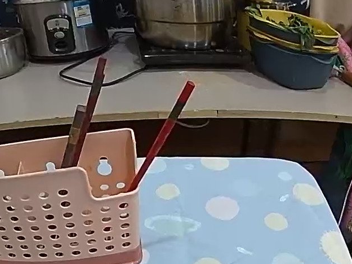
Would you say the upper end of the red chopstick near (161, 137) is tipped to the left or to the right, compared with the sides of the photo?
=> to the right
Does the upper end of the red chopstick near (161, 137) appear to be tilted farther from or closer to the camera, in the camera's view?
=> closer to the camera
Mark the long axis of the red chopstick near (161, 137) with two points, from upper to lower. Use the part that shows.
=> (192, 82) and (128, 193)
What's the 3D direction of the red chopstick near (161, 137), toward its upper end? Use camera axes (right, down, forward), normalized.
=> (0.49, -0.81, -0.33)
